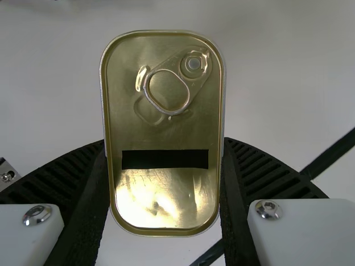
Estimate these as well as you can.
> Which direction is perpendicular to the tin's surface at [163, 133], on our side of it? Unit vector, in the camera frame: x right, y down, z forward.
(-0.01, 0.19, -0.98)
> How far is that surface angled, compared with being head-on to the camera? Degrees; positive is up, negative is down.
-11
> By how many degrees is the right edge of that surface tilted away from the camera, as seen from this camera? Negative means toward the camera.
-4
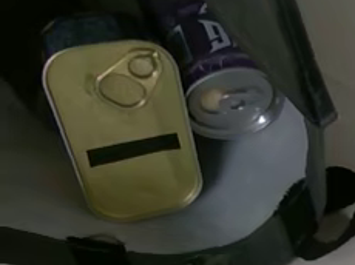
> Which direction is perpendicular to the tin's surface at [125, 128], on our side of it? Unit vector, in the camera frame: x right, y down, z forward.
(0.15, 0.38, -0.91)
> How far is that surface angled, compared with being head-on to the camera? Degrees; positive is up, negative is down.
-22
